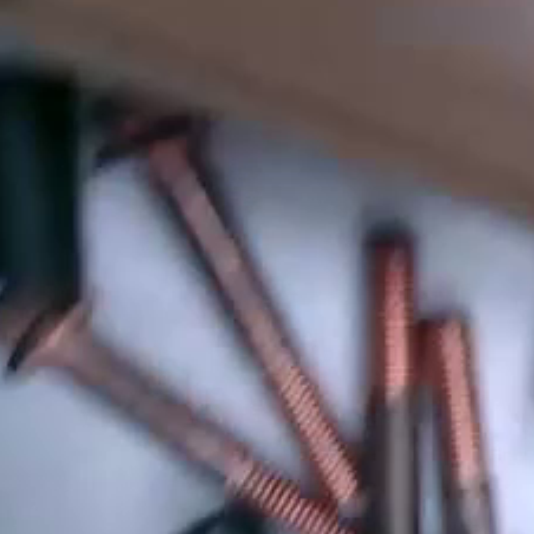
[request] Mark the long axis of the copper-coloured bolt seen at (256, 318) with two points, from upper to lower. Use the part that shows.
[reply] (140, 101) and (358, 508)
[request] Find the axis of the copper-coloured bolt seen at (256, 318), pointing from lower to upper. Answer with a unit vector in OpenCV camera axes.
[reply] x=-0.43, y=-0.90, z=-0.11
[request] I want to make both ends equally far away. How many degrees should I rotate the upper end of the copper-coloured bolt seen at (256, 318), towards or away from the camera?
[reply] Turn it away from the camera by 9 degrees
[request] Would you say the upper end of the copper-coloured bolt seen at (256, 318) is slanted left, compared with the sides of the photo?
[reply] Yes
